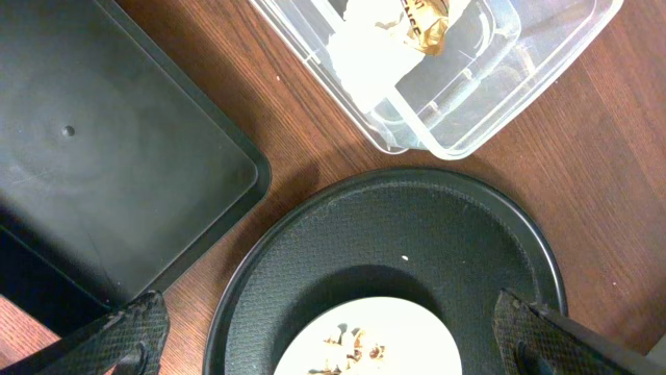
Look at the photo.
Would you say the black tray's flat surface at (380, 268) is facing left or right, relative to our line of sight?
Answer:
Right.
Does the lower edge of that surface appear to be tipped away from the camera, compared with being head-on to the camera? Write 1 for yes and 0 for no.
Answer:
1
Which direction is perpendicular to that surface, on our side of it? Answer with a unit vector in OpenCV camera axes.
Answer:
[0.22, 0.10, -0.97]
